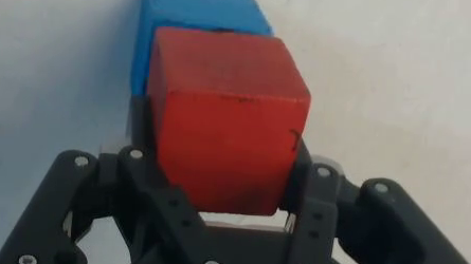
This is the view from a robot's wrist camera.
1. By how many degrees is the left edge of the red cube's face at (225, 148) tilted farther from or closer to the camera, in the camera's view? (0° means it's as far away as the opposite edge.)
closer by 7°
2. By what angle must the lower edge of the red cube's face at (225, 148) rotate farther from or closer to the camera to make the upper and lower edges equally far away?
turn it closer to the camera by 32°
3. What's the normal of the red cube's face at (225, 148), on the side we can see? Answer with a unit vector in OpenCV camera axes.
(0.11, 0.51, -0.85)
